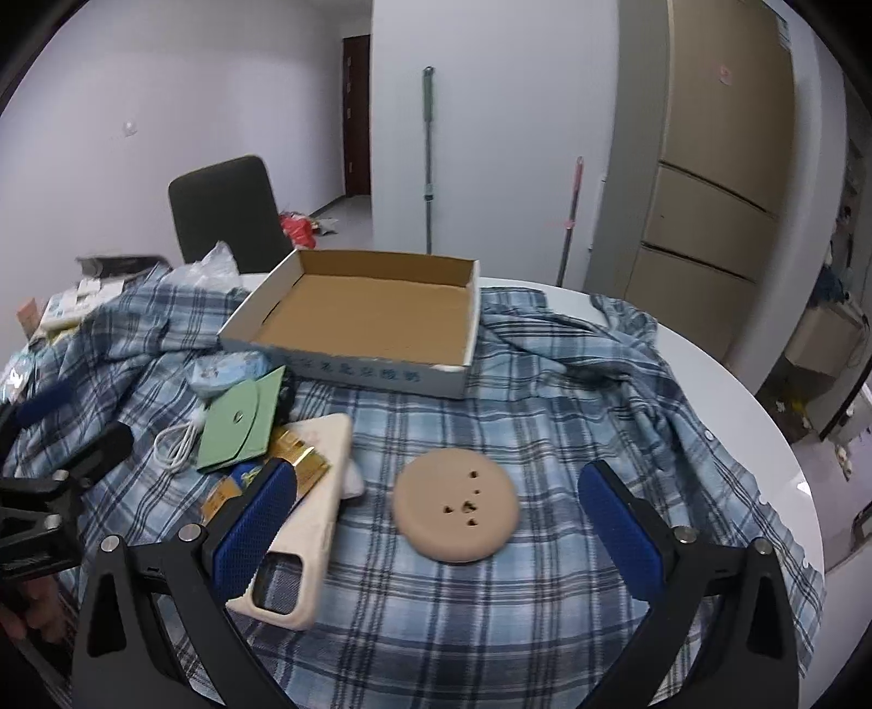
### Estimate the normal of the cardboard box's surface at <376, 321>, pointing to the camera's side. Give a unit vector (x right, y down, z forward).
x=0.04, y=-0.72, z=-0.69

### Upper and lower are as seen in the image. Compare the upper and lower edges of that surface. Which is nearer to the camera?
the lower edge

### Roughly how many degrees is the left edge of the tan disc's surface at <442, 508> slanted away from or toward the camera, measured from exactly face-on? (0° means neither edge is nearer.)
toward the camera by 1 degree

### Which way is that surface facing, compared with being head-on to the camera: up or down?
up

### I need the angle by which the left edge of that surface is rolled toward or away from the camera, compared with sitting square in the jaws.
0 degrees

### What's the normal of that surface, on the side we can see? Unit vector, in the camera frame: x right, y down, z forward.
x=0.00, y=-0.77, z=-0.64

